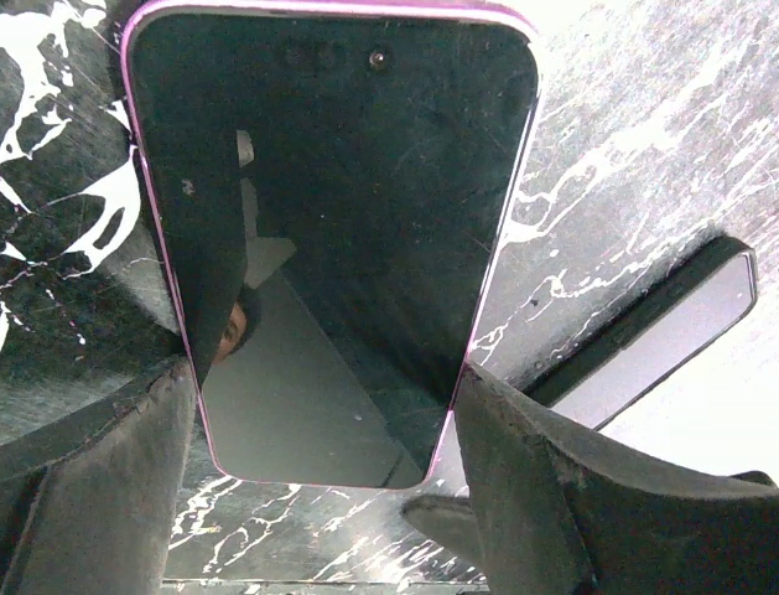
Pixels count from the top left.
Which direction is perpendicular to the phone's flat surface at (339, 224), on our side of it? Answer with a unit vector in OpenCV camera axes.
(0.07, 0.66, -0.75)
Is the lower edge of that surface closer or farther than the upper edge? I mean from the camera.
farther
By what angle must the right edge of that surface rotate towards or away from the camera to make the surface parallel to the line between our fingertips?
turn it 1 degree away from the camera
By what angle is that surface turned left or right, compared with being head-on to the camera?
0 degrees
